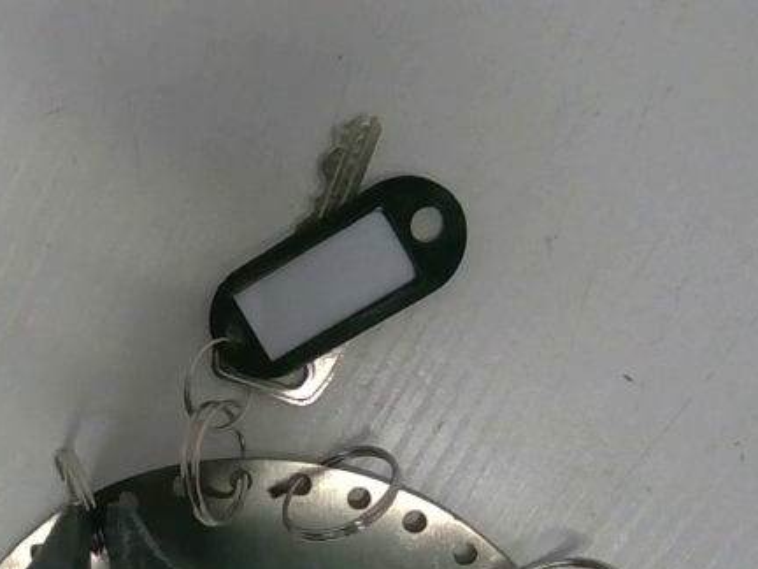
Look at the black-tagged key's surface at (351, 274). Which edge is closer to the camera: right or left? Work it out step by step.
Normal (right, down, forward): x=0.19, y=0.02, z=-0.98
Result: The left edge.

